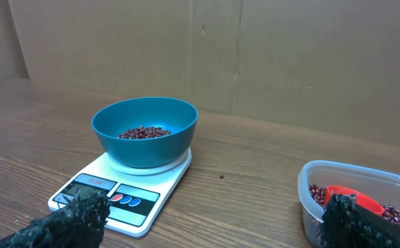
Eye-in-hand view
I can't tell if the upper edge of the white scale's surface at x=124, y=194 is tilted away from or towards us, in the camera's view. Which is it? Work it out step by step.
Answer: Normal (right, down, forward): (-0.02, -0.84, -0.54)
Result: Away from us.
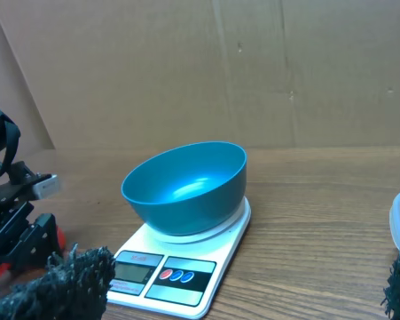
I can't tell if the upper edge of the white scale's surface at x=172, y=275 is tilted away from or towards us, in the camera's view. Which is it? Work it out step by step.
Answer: Normal (right, down, forward): (-0.28, -0.84, -0.47)
Result: Away from us.
